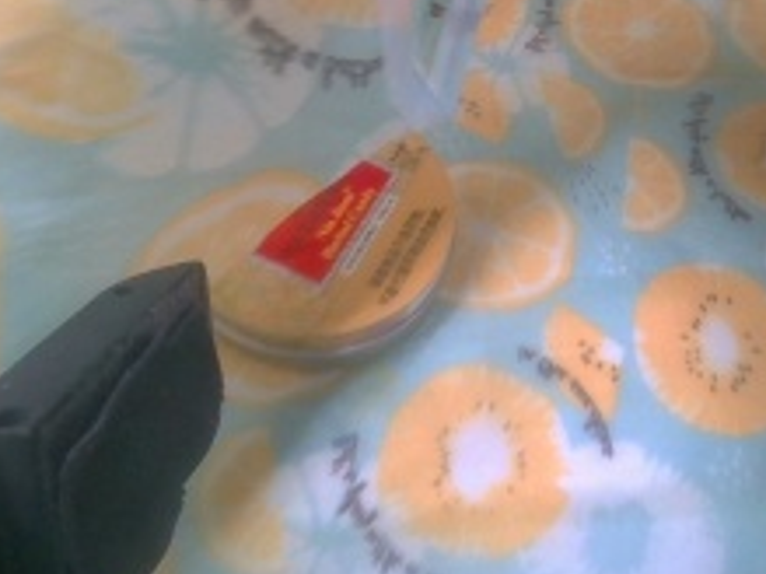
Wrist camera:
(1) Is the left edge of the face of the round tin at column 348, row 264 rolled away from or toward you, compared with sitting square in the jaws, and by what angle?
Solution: Toward by 4 deg
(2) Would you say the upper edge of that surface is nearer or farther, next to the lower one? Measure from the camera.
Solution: Farther
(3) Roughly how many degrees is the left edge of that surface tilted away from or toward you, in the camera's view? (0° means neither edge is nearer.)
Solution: Away by 3 deg
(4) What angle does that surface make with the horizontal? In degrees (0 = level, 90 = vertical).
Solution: 4 deg
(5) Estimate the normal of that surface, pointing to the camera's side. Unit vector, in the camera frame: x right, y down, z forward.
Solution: [0.00, -0.39, -0.92]
